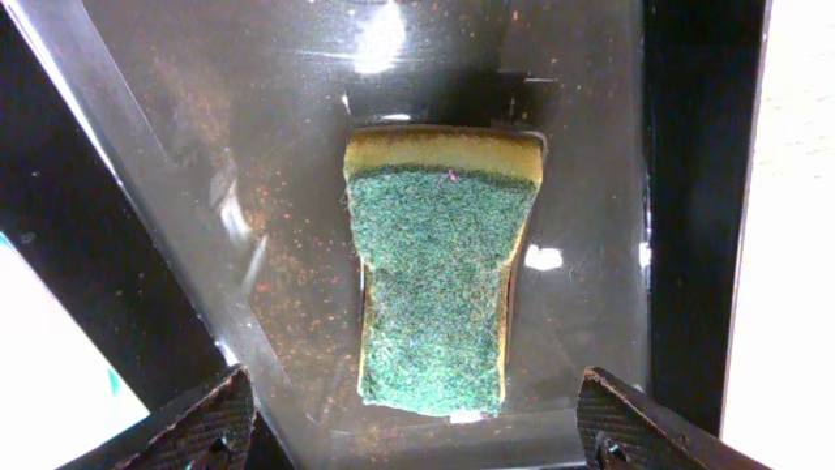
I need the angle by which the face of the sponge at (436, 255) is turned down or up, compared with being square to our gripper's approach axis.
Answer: down by 5°
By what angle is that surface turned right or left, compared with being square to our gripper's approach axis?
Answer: left by 4°
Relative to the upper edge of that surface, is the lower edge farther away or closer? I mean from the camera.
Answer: farther away
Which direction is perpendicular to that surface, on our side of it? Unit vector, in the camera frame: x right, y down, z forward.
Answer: x=-0.06, y=0.49, z=-0.87
